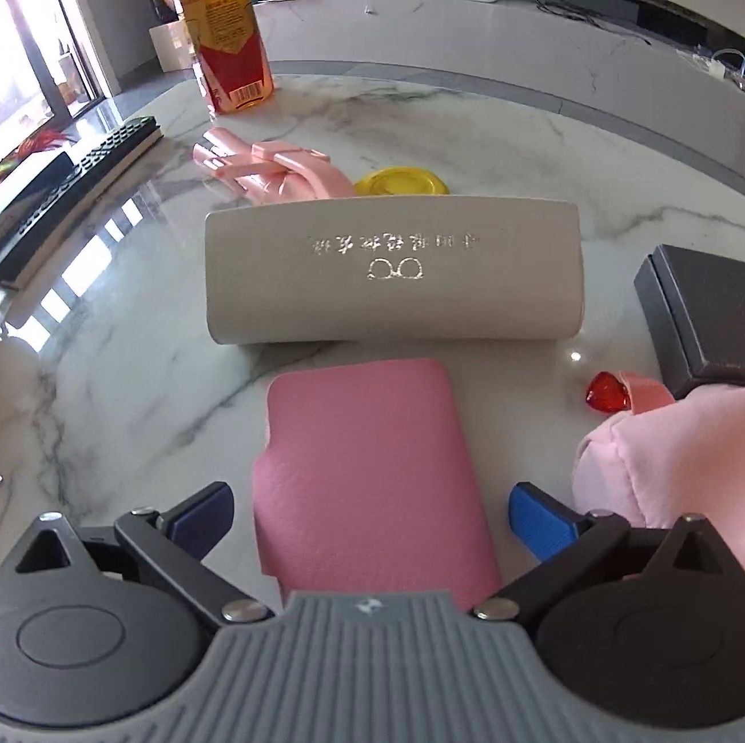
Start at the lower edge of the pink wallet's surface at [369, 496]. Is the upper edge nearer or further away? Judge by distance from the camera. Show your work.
Normal (right, down, forward): (0.01, -0.55, -0.84)
Result: further away
